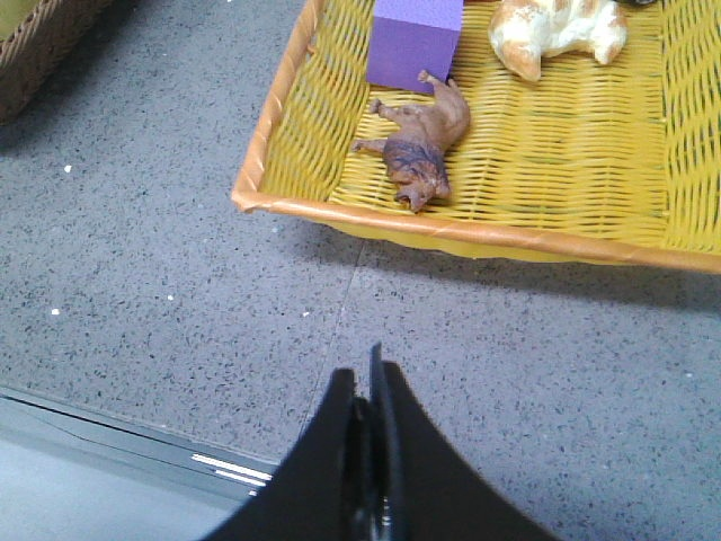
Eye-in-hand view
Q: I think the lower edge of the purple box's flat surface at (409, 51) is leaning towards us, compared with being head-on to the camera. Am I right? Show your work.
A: Normal (right, down, forward): x=-0.13, y=0.85, z=-0.51
Result: no
